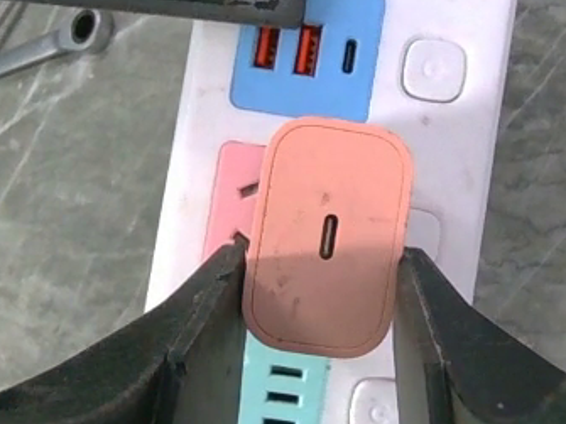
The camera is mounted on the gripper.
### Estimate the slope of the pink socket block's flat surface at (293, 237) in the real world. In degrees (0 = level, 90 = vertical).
38 degrees

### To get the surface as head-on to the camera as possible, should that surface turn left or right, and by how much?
0 degrees

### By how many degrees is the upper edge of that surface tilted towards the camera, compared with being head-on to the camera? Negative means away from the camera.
4

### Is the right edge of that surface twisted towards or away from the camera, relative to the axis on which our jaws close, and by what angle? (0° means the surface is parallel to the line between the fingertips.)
Away by 5 degrees

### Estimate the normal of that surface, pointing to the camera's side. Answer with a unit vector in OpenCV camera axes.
(-0.02, 0.03, -1.00)

